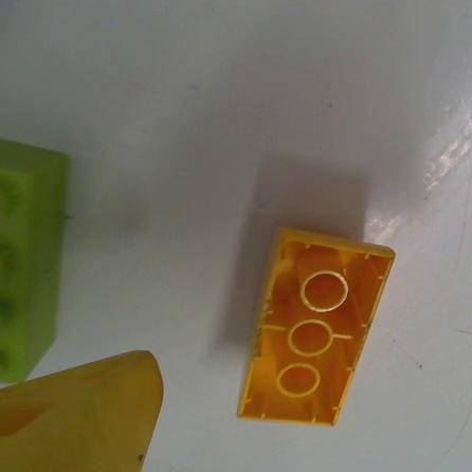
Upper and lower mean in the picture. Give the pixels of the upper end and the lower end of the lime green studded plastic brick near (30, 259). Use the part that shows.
(37, 144) and (23, 380)

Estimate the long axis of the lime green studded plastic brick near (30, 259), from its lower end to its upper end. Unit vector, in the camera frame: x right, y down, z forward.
(0.18, -0.90, -0.38)

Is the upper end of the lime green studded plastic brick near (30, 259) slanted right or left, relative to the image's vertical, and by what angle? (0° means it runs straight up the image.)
Right by 3°.

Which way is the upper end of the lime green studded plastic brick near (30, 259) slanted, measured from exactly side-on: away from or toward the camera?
Toward the camera.

